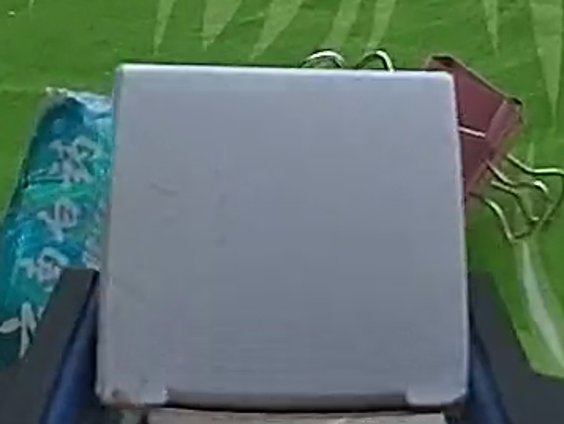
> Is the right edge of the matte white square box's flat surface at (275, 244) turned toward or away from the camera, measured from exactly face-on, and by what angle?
3° away.
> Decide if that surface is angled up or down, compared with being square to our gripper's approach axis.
Up.
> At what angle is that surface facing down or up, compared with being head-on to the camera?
14° up.
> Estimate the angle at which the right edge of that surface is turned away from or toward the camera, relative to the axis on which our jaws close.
3° away.
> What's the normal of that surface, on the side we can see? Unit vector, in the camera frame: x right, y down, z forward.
x=0.06, y=-0.28, z=-0.96
